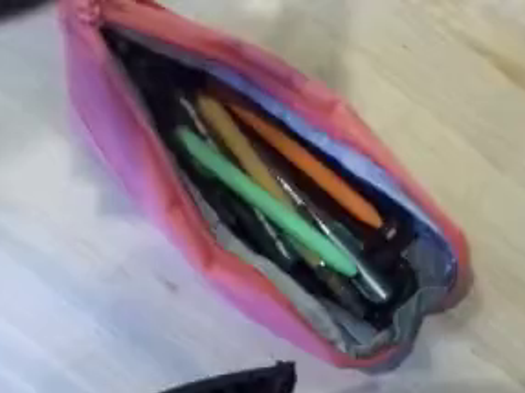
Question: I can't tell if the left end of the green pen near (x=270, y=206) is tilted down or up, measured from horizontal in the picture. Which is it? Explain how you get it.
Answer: Ends: left (x=174, y=132); right (x=356, y=274)
Result: Up

